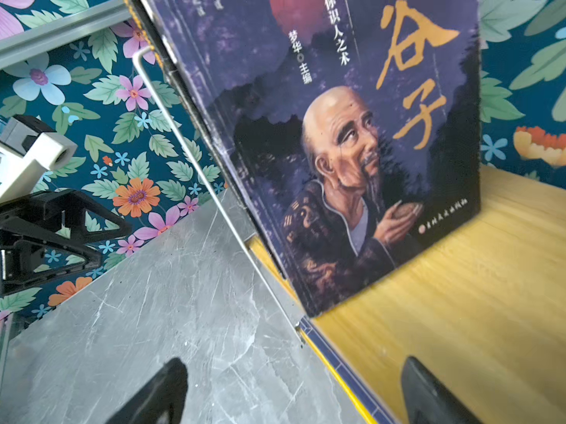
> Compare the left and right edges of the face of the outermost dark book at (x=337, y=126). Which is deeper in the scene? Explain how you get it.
Normal (right, down, forward): x=0.27, y=0.30, z=-0.92
Result: The right edge
